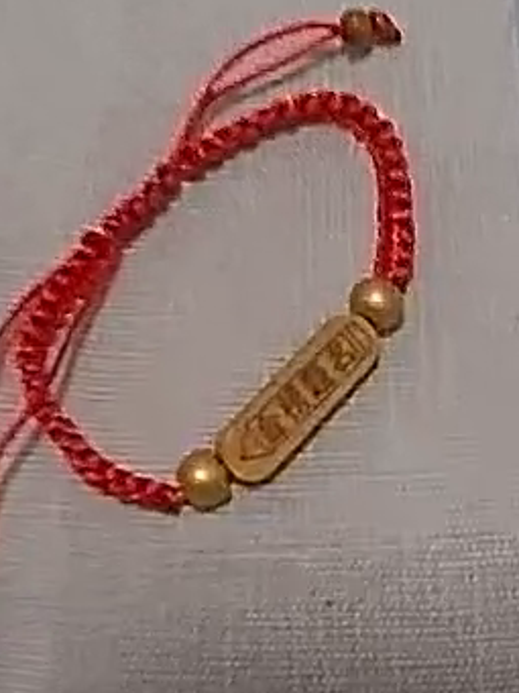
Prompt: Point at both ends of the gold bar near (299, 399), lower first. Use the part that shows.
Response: (229, 475) and (369, 323)

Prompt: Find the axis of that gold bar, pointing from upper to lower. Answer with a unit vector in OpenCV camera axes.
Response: (-0.66, 0.71, -0.25)

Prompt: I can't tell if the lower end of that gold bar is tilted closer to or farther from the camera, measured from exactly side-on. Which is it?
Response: Closer.

